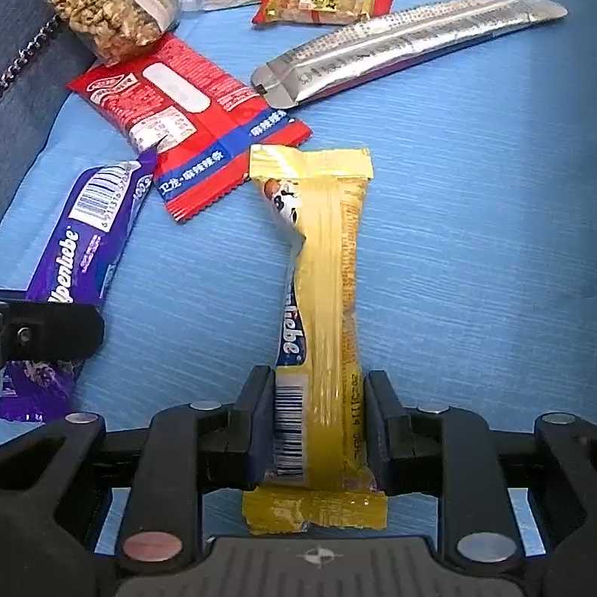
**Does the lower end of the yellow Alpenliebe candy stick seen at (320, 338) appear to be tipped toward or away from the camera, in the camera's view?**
Toward the camera.

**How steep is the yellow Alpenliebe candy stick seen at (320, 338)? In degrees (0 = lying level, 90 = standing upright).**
8°.

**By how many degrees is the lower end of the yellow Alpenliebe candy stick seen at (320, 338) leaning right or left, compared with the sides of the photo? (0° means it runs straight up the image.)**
1° left.

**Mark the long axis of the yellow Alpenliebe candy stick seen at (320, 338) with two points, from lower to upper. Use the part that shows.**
(317, 530) and (323, 144)

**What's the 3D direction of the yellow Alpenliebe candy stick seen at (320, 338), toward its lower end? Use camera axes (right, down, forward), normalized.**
x=-0.03, y=0.95, z=-0.31

